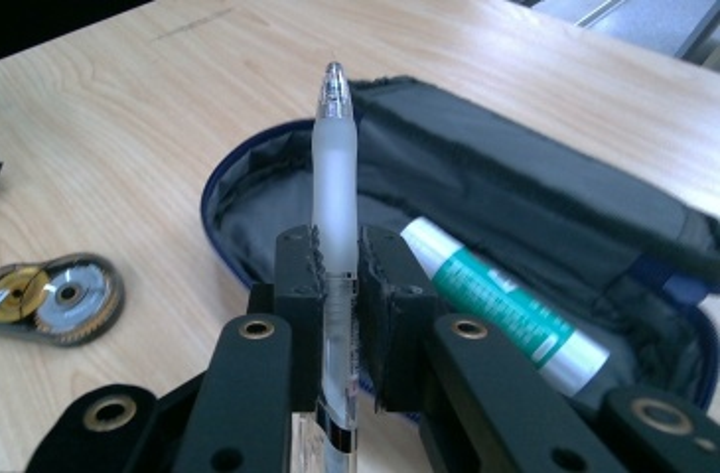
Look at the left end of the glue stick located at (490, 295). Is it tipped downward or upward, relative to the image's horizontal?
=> upward
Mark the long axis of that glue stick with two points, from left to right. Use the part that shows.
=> (404, 229) and (594, 375)
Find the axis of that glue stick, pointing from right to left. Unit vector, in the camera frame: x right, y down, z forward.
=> (-0.69, -0.59, 0.41)
